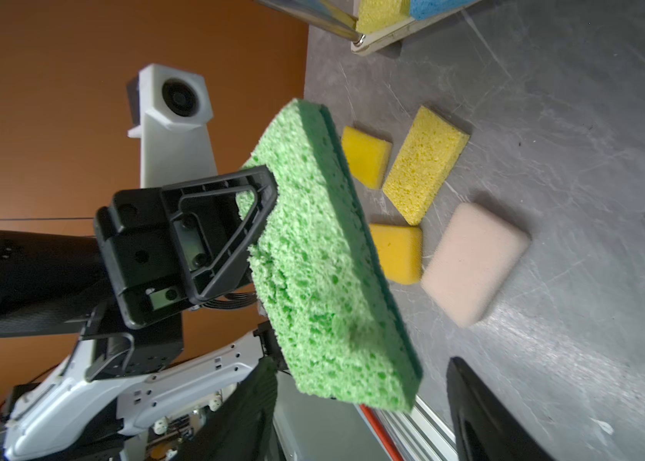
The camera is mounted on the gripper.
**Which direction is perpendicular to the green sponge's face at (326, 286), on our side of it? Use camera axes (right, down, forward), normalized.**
(-0.69, 0.24, -0.68)

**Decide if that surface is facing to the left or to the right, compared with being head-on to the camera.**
Left.

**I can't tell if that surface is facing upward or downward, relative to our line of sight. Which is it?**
Down.

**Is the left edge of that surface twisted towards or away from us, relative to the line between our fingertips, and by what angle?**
36° away.

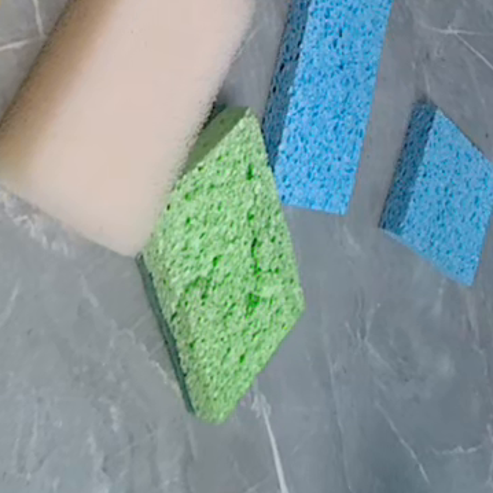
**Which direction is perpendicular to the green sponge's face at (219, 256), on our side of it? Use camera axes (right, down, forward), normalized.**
(0.76, 0.26, -0.59)

